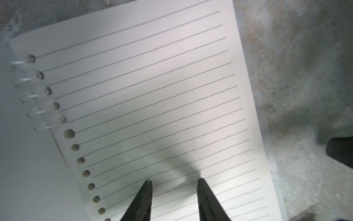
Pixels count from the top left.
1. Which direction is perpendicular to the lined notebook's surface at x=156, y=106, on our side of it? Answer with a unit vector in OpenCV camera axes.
[0.05, 0.15, -0.99]
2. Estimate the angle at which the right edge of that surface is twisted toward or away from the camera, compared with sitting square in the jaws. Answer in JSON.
{"direction": "away", "degrees": 2}
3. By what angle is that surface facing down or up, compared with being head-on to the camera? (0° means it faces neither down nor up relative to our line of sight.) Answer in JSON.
{"direction": "down", "degrees": 7}
